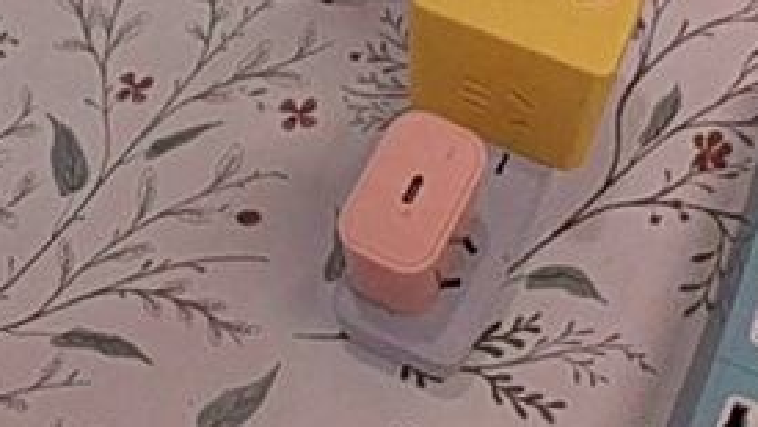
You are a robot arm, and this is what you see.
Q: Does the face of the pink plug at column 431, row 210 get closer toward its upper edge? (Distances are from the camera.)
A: Nope.
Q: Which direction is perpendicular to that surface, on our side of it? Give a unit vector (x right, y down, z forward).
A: x=-0.02, y=-0.34, z=-0.94
